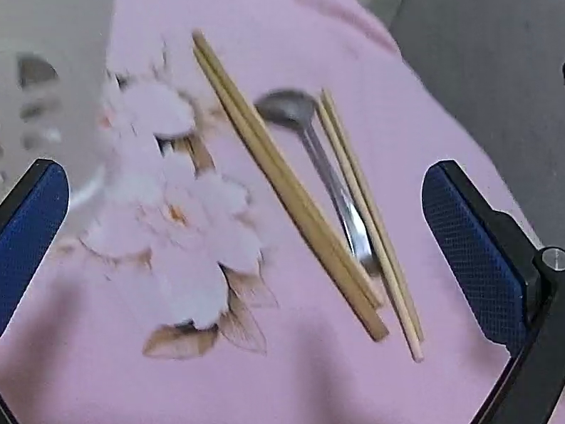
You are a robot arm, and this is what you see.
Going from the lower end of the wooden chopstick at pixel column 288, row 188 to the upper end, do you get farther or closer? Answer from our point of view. Farther
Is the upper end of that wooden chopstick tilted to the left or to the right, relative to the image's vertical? To the left
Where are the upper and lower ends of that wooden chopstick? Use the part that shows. column 192, row 35 and column 386, row 336
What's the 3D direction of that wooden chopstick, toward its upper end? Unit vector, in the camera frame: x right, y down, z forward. [-0.48, -0.79, 0.38]
